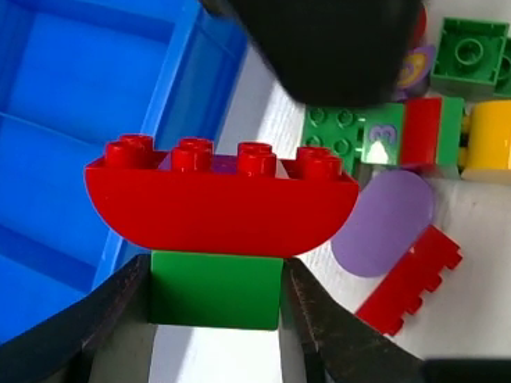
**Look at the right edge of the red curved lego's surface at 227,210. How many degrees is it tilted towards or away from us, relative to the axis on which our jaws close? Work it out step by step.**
Normal (right, down, forward): (0.05, 0.24, -0.97)
Line between the fingertips: (1.00, 0.00, 0.02)
Result: 1 degree away

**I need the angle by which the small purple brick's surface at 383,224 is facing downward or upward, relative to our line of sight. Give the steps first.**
Normal (right, down, forward): (-0.31, -0.06, -0.95)
Result: 0 degrees

